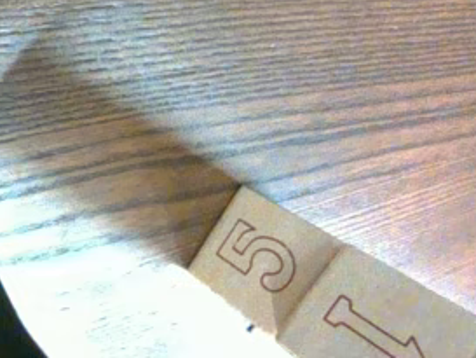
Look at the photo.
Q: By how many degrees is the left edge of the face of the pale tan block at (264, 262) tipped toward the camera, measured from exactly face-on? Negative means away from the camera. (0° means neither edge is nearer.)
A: -26
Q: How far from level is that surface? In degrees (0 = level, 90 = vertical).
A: 89 degrees.
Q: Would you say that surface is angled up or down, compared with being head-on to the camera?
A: Up.
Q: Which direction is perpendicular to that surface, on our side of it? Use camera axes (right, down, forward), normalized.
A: [-0.47, -0.22, -0.86]
